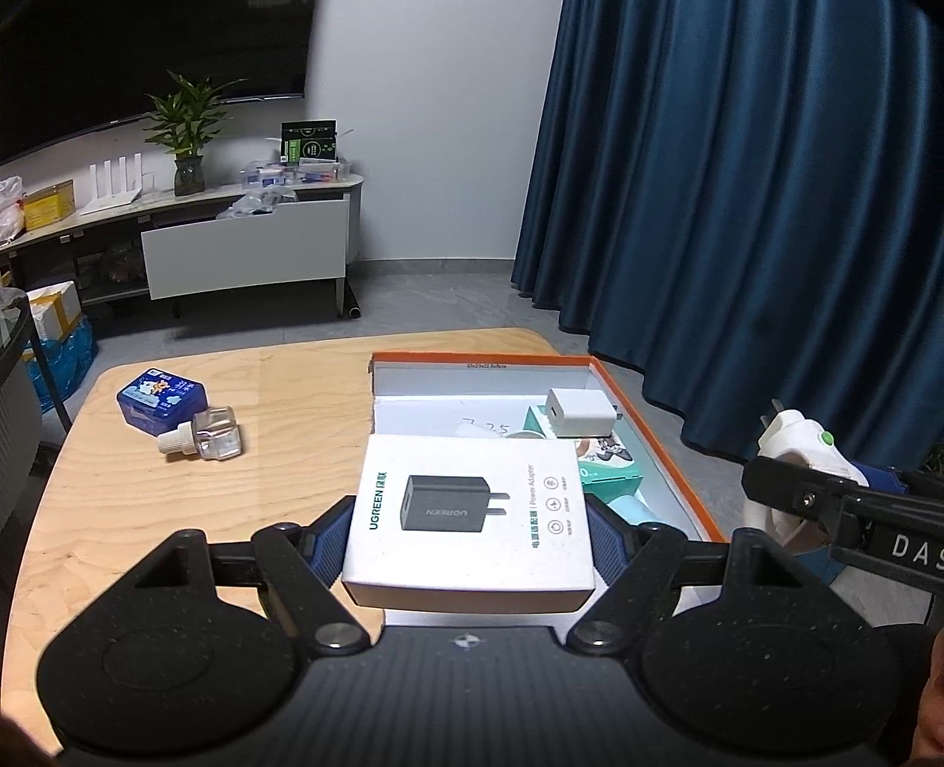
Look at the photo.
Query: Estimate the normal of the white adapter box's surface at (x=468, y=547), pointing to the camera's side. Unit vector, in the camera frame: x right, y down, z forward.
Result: (0.02, -0.72, -0.69)
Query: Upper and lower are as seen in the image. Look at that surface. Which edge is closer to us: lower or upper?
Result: The lower edge.
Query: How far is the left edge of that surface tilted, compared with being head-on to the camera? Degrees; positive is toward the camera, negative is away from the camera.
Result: 1
